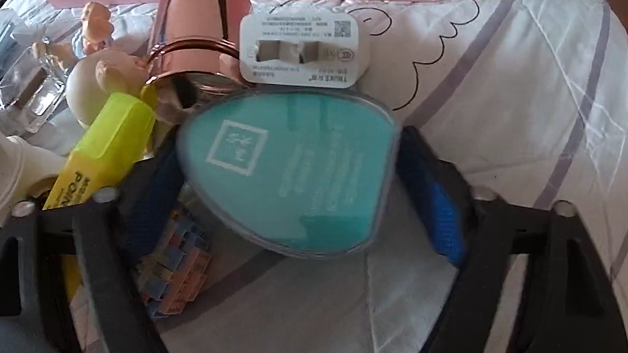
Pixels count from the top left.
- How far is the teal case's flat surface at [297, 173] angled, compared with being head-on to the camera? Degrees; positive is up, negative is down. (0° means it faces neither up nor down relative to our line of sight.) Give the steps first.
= Normal (right, down, forward): (-0.03, -0.25, -0.97)
Result: 15
